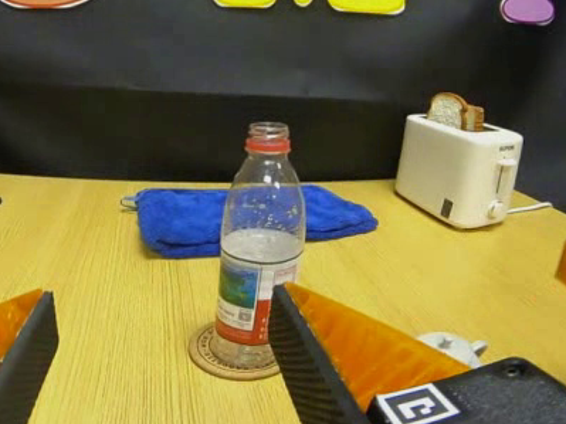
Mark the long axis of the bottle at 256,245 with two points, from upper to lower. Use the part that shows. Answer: 276,122 and 230,366
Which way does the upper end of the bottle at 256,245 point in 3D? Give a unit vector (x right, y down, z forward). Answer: [0.14, -0.95, -0.27]
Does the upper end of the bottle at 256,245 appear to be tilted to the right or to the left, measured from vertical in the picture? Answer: right
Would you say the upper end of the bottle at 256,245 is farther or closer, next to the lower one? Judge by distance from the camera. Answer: closer
